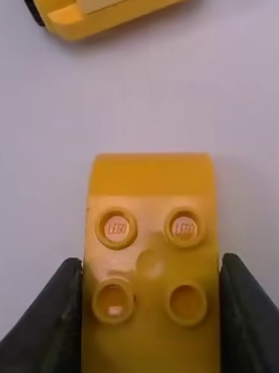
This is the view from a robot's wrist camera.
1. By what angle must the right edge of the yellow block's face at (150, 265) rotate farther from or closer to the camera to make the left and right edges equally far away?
turn it farther from the camera by 3 degrees
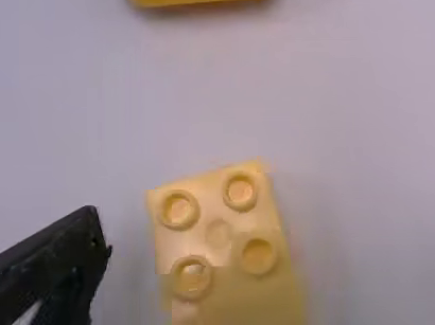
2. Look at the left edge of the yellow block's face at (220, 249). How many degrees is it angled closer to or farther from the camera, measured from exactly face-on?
farther from the camera by 1 degree
